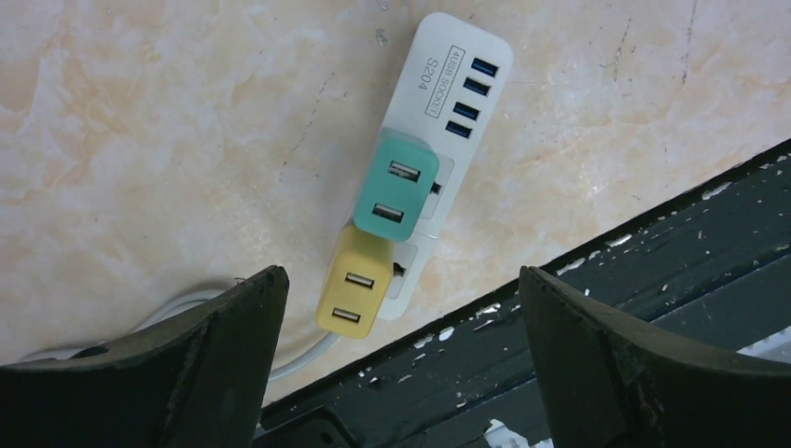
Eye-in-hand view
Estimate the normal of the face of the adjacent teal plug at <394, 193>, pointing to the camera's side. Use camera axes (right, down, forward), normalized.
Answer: x=0.04, y=0.29, z=-0.96
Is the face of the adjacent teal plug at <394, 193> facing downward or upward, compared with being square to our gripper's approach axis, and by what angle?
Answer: up by 33°
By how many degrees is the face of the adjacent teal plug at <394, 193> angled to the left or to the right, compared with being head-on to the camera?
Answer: right by 2°
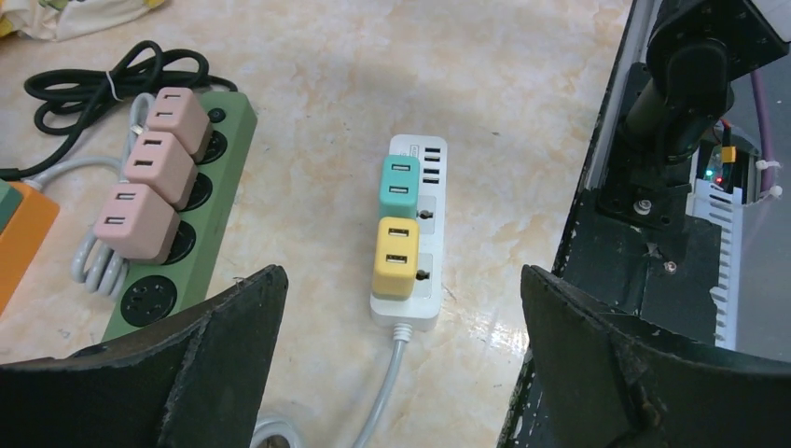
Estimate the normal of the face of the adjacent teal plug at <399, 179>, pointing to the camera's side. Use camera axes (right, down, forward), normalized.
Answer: x=-0.01, y=-0.47, z=-0.88
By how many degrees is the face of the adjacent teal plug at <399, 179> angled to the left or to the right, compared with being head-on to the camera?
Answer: 0°
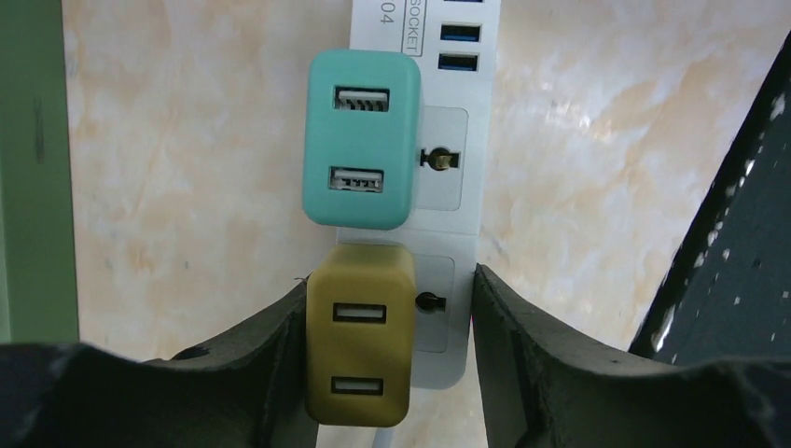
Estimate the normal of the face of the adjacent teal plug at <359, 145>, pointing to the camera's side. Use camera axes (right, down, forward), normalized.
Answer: x=-0.07, y=0.10, z=-0.99
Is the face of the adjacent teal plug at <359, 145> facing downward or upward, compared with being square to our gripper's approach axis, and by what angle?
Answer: up by 44°
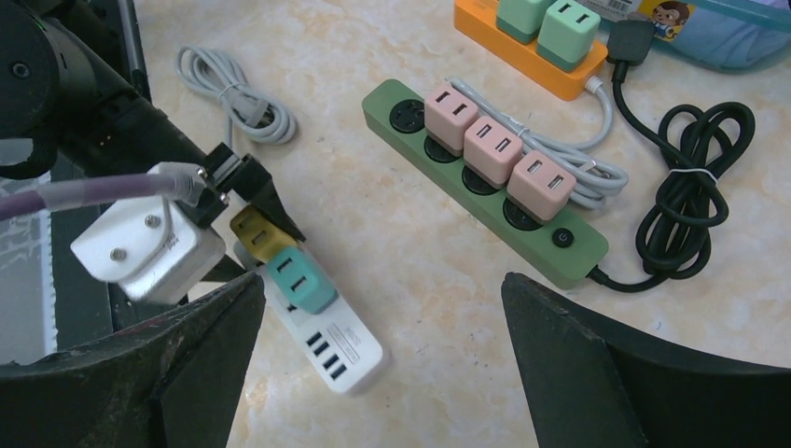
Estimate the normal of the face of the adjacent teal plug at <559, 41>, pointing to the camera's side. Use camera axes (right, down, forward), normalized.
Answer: x=-0.73, y=0.66, z=-0.20
